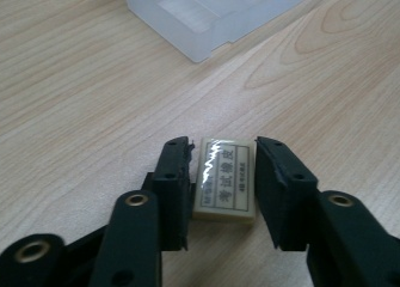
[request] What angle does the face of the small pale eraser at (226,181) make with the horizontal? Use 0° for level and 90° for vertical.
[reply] 2 degrees
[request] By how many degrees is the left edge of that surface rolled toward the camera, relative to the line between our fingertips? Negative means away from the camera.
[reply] 3
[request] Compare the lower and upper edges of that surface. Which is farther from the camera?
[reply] upper
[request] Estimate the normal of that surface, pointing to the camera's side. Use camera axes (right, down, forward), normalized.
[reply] [0.06, -0.53, -0.85]
